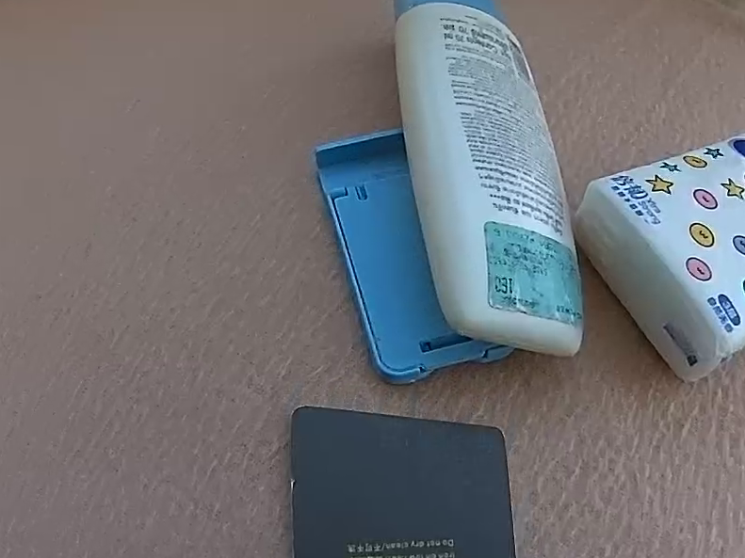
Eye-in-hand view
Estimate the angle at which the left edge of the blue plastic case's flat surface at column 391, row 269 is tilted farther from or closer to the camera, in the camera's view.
3° farther from the camera

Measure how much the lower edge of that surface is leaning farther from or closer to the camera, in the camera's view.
35° closer to the camera

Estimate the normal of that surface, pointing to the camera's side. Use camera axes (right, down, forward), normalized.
[-0.07, -0.56, -0.83]

